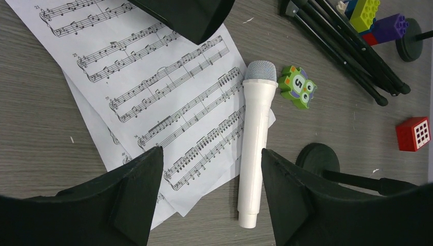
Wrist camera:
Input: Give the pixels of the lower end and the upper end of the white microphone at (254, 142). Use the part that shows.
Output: (245, 227) and (261, 60)
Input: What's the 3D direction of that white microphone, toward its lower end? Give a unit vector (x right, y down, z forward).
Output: x=-0.09, y=1.00, z=0.02
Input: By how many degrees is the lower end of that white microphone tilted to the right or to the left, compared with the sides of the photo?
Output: 6 degrees to the left.
